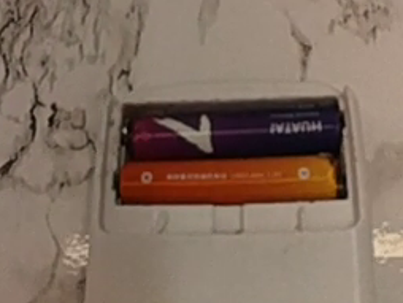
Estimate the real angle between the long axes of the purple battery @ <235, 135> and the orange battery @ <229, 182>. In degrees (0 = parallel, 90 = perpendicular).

1 deg

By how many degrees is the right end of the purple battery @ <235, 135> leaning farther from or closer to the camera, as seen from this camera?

closer to the camera by 4 deg

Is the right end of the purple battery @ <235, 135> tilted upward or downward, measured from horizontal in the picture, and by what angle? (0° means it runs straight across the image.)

upward by 2 deg

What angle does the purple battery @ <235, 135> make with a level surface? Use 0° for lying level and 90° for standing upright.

7 deg

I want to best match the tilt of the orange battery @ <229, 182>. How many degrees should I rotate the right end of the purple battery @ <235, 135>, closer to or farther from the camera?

turn it closer to the camera by 1 deg

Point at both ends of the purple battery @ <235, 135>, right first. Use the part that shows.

<342, 130> and <129, 139>

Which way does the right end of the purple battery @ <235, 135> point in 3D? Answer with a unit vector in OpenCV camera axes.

(0.99, -0.04, -0.13)

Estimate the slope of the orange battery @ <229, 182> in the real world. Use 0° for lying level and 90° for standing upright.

6 deg

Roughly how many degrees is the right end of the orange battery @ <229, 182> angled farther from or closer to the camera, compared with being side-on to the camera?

closer to the camera by 6 deg

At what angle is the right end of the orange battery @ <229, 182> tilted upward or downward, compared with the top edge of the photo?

upward by 2 deg

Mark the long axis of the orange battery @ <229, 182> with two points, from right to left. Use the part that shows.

<338, 177> and <119, 184>

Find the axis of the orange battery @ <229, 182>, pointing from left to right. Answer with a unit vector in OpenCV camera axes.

(0.99, -0.03, -0.15)

